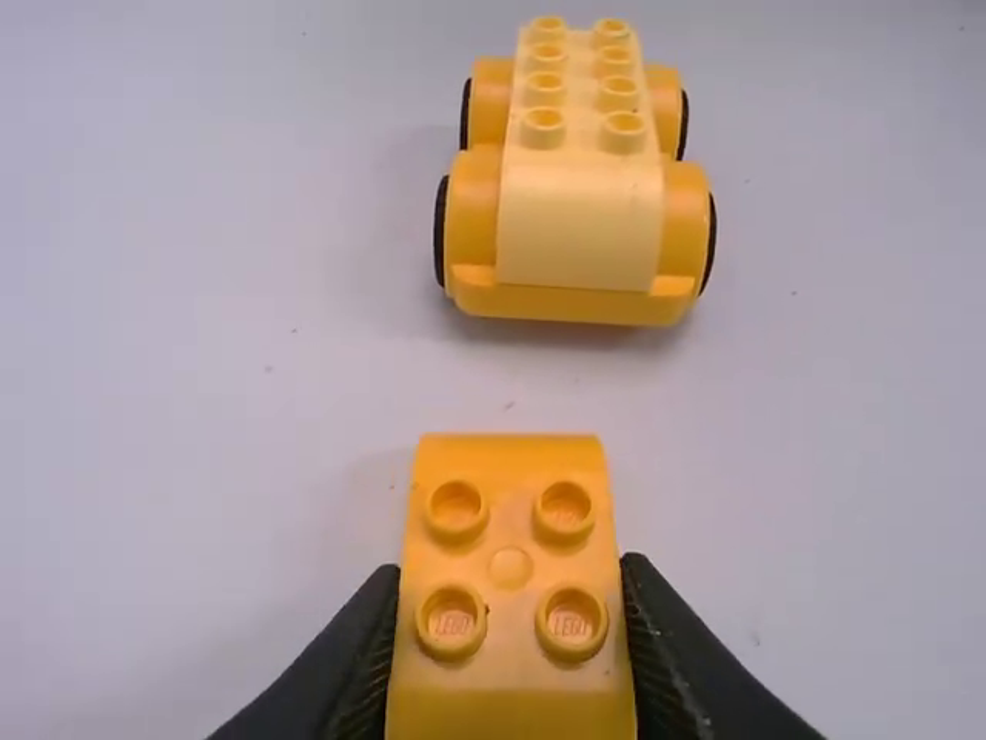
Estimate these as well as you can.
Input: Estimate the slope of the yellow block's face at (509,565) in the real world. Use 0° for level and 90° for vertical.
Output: 2°
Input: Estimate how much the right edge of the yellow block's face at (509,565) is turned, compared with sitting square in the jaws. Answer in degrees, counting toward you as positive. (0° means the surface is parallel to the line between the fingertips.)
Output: 0
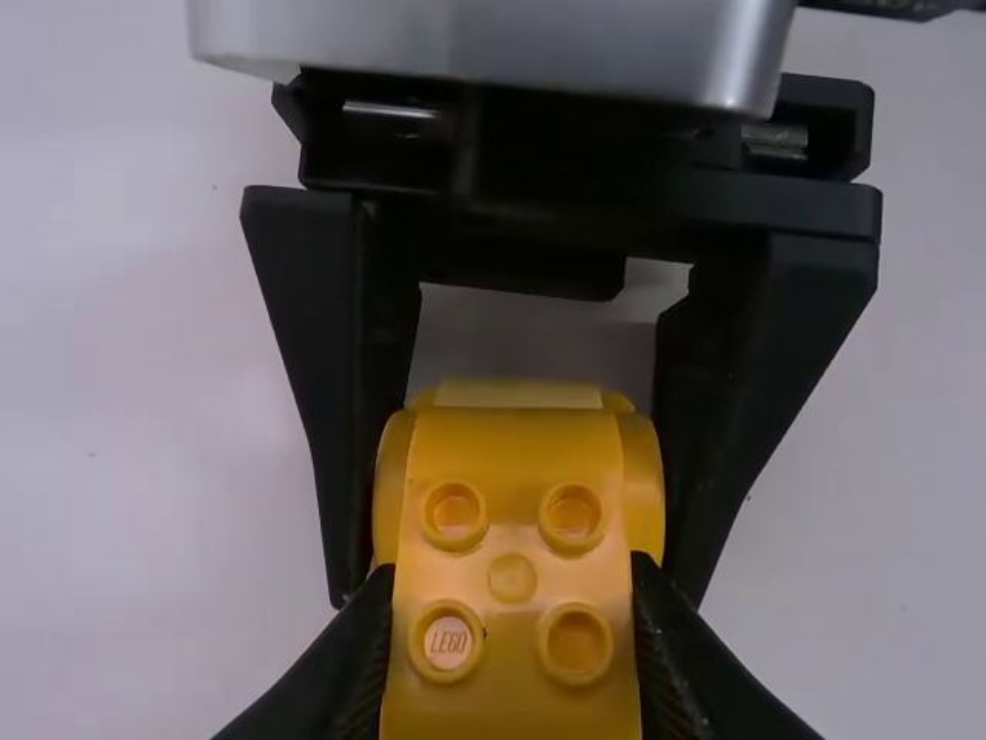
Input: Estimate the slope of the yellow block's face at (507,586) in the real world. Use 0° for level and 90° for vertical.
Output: 2°
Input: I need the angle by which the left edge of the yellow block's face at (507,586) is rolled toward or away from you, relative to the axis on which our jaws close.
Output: 1° toward
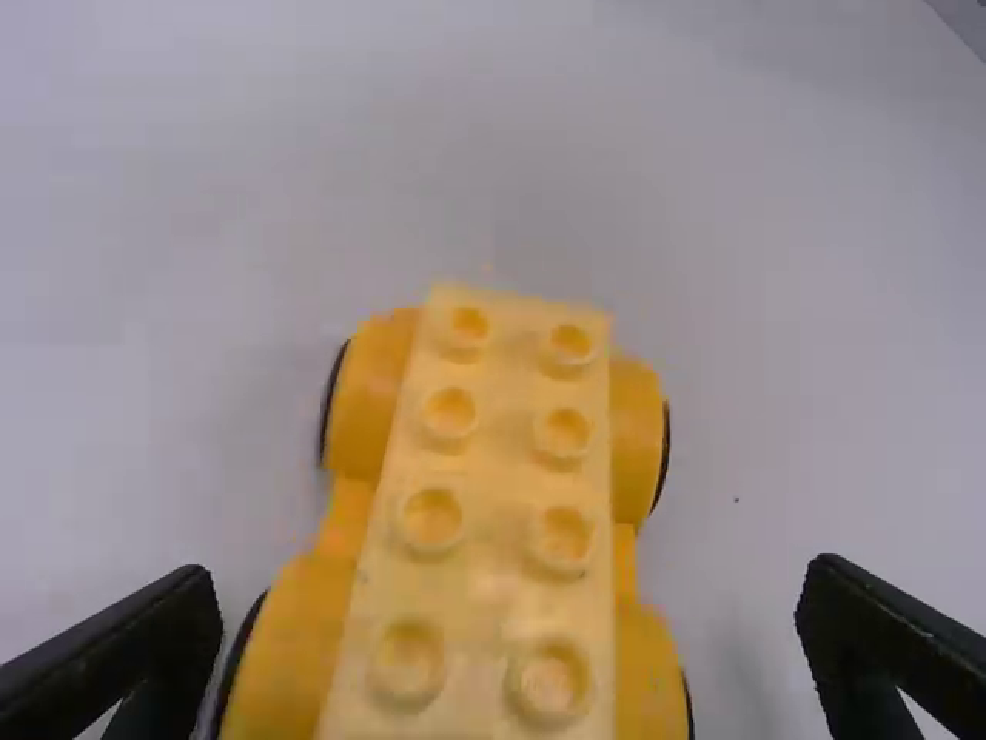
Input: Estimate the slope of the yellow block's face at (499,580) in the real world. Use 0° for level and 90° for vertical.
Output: 1°
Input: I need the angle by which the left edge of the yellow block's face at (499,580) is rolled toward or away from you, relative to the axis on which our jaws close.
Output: 7° toward
